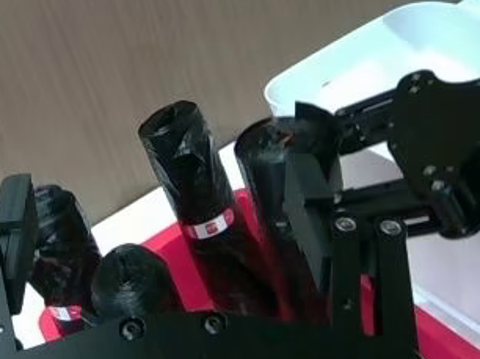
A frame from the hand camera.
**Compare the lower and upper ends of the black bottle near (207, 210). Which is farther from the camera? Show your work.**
Ends: lower (257, 324); upper (162, 108)
Axis, upper to lower (right, down, forward): x=0.34, y=0.82, z=0.47
Result: lower

